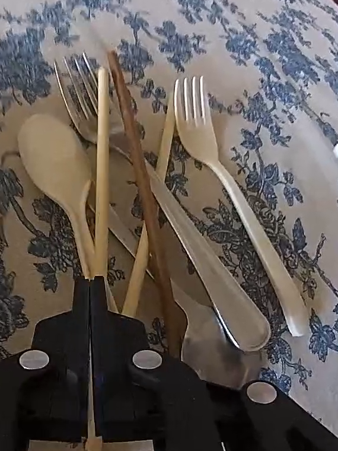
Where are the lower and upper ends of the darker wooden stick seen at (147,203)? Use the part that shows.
(177,357) and (111,50)
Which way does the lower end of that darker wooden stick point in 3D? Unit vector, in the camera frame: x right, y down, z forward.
(0.21, 0.92, -0.33)
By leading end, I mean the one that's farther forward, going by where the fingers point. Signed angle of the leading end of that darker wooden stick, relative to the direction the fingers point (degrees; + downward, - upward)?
-48
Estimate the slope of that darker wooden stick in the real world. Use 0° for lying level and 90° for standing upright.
0°
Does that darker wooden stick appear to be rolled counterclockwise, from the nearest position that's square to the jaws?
Yes
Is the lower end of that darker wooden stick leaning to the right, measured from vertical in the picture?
Yes
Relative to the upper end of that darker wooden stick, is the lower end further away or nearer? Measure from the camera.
Nearer
